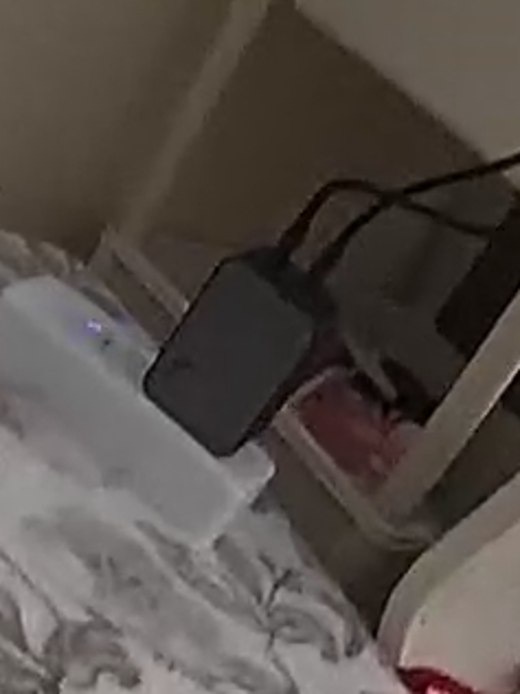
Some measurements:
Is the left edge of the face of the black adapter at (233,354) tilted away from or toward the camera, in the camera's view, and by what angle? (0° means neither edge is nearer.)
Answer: 18 deg away from the camera
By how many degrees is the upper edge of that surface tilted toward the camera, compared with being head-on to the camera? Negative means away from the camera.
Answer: 13
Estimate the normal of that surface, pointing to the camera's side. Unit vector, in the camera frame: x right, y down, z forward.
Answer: (-0.28, 0.20, -0.94)
